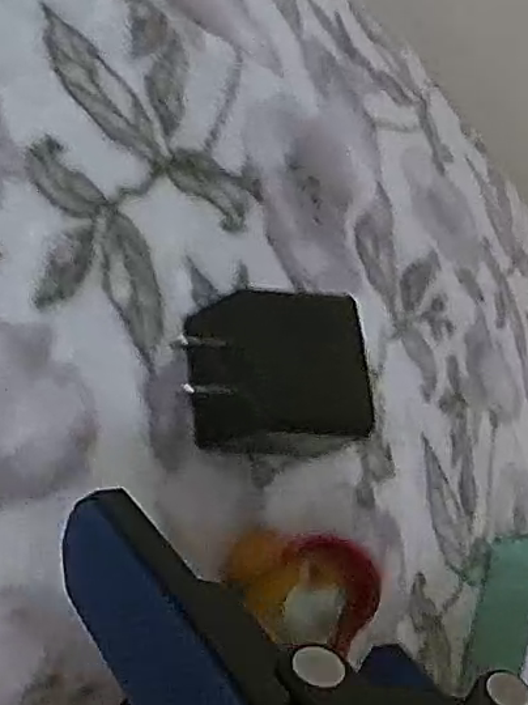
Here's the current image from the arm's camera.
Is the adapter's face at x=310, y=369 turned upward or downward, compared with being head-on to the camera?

Up.

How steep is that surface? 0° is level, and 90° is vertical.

7°.

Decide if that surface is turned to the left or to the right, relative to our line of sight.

Right.

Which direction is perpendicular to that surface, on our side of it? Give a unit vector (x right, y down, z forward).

[0.68, -0.27, -0.69]

